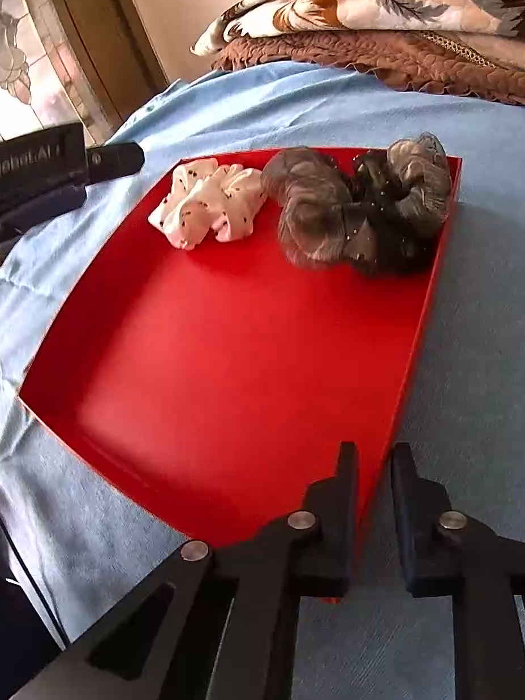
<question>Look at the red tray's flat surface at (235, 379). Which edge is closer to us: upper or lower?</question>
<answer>Lower</answer>
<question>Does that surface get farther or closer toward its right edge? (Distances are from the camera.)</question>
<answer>Closer</answer>
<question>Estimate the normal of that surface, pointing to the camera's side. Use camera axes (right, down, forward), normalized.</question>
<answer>[-0.35, -0.47, -0.81]</answer>
